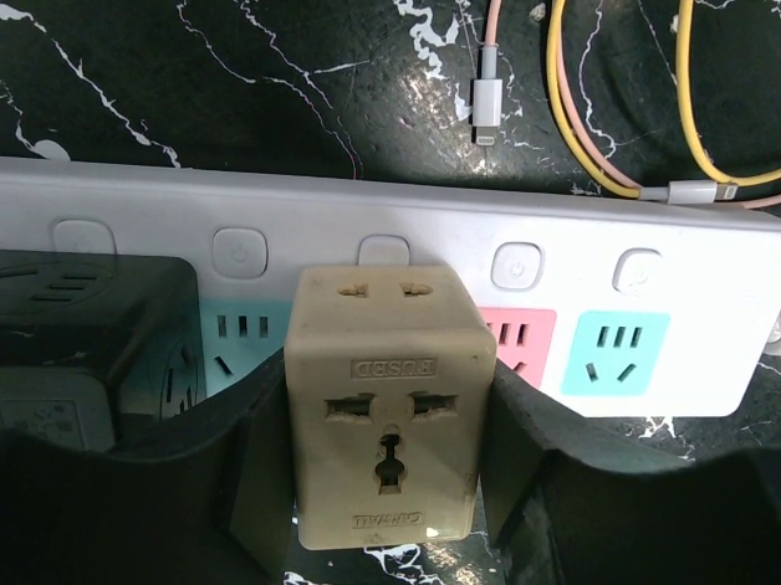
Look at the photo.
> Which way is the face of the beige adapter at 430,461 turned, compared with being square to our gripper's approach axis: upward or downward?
upward
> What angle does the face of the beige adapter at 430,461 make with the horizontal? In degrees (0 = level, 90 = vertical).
1°
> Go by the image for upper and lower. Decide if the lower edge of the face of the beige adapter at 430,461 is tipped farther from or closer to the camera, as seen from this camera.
farther from the camera
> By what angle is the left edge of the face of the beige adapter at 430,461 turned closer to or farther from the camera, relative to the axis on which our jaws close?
closer to the camera by 7°
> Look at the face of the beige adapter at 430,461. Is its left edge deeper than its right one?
no
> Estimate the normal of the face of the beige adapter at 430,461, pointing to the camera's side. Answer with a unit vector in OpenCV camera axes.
[0.10, 0.38, -0.92]
